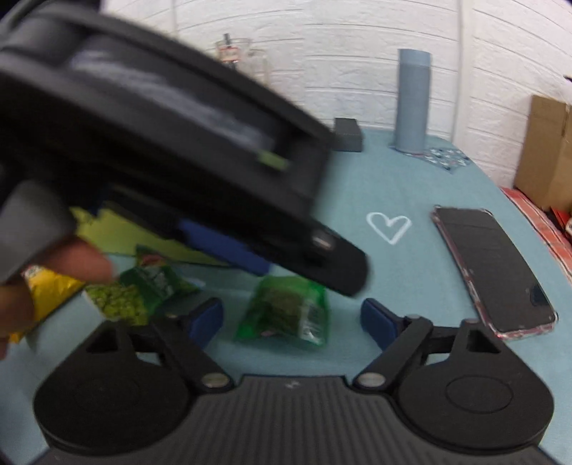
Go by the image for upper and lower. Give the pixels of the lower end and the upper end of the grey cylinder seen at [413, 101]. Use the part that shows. [407, 152] and [417, 50]
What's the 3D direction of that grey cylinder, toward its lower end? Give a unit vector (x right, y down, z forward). (0.02, 0.83, 0.56)
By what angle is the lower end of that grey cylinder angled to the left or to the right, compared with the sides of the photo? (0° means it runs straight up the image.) Left by 6 degrees
